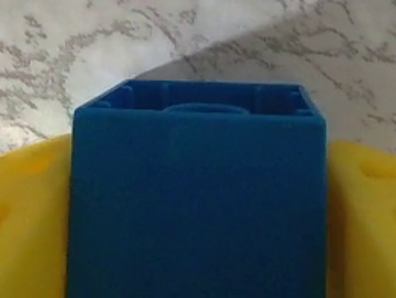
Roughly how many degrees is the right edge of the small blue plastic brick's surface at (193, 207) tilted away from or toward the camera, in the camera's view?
3° toward
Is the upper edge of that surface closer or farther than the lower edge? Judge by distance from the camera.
closer
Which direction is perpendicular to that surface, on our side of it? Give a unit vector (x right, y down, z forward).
(-0.05, 0.23, -0.97)
